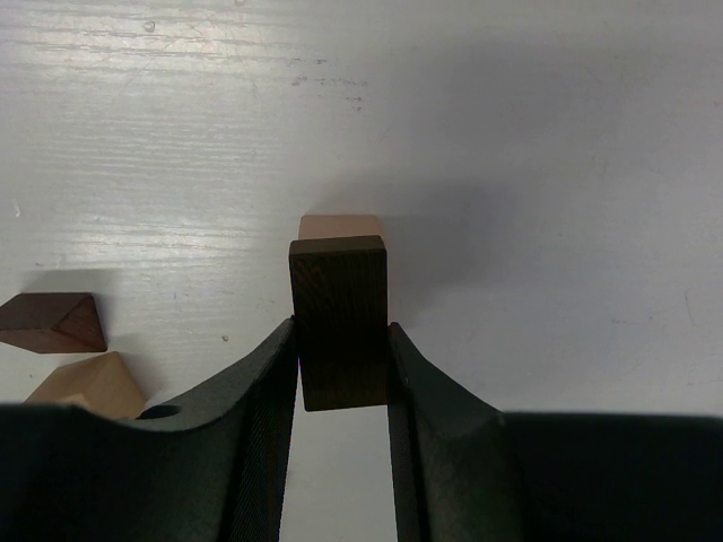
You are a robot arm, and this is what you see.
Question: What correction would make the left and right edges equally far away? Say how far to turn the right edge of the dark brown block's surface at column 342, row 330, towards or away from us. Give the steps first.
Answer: Normal (right, down, forward): x=0.07, y=0.41, z=-0.91
Result: Turn it towards us by 2°

